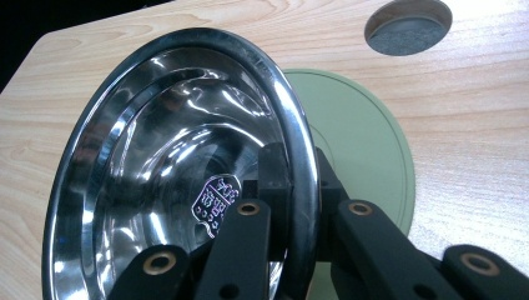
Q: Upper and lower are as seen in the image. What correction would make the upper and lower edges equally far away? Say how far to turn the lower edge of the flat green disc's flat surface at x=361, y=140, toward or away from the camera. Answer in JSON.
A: {"turn": "away", "degrees": 25}
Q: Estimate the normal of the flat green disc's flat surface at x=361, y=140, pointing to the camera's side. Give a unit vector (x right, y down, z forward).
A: [-0.40, -0.40, -0.83]
